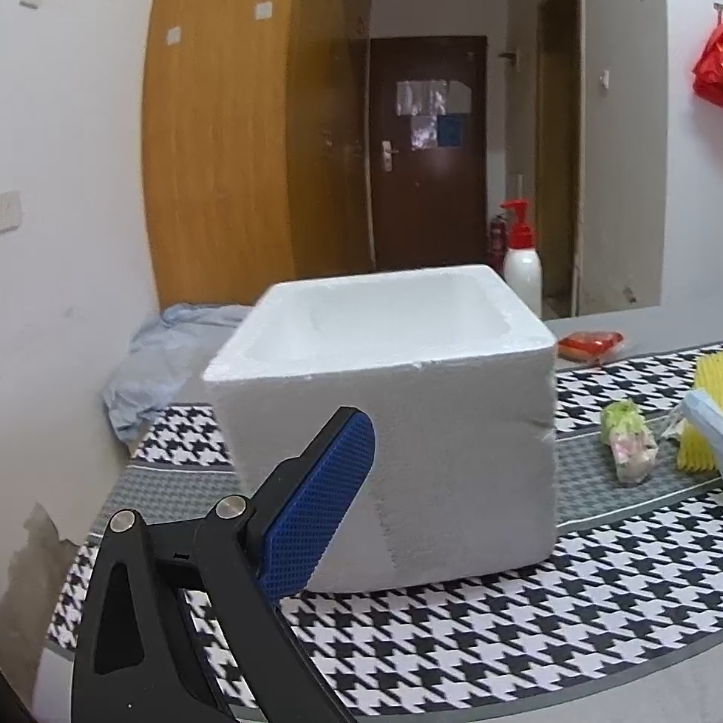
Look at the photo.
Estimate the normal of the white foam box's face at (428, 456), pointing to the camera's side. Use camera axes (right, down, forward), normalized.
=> x=-0.07, y=0.40, z=-0.91
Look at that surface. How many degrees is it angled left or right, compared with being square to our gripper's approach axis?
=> right by 19°
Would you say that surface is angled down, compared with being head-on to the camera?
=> yep
